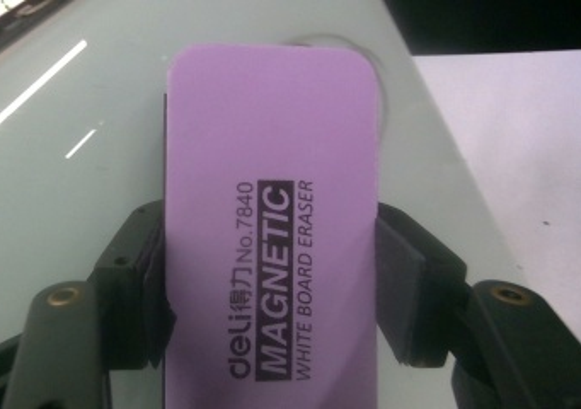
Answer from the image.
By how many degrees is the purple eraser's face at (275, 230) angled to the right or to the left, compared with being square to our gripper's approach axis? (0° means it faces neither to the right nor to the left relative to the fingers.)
4 degrees to the right.
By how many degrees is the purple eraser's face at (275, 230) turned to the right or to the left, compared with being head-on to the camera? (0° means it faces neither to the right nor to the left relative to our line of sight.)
11 degrees to the right.
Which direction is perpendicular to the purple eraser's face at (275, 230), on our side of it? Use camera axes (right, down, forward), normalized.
x=0.23, y=-0.02, z=-0.97
